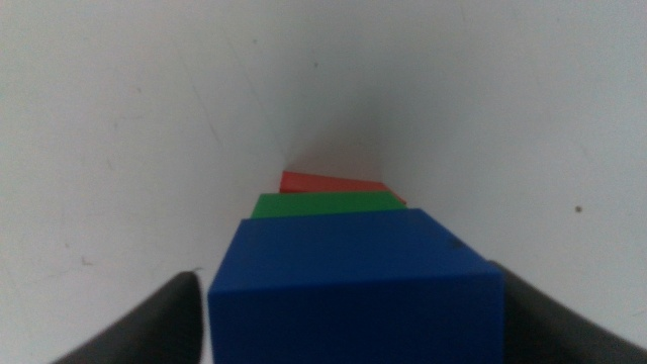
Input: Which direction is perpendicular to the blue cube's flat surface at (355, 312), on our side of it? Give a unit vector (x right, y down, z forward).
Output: x=0.30, y=-0.14, z=-0.94
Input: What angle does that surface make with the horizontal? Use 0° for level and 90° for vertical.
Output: 22 deg
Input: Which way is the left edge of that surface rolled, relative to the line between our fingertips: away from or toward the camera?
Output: Toward the camera
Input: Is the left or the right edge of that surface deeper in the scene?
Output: The right edge
